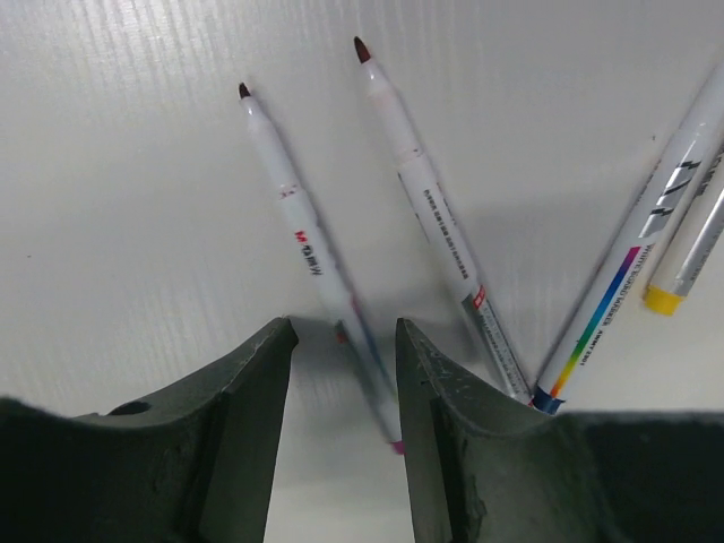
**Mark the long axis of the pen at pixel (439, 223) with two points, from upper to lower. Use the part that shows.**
(355, 38) and (520, 404)

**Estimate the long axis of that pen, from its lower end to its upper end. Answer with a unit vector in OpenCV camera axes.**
x=-0.44, y=-0.86, z=-0.23

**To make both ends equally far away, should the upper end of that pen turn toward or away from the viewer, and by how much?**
turn it away from the viewer by 15°

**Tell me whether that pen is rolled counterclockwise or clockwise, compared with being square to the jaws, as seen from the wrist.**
CCW

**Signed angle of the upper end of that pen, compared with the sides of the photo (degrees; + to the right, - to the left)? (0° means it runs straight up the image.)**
-24

